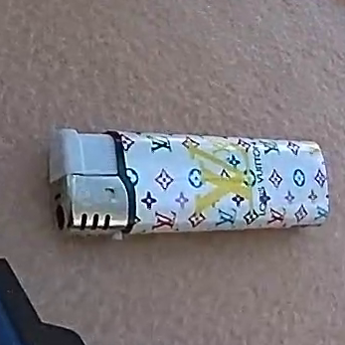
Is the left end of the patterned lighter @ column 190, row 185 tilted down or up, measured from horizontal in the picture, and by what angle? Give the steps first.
Ends: left column 48, row 184; right column 330, row 183
Result: 0 degrees

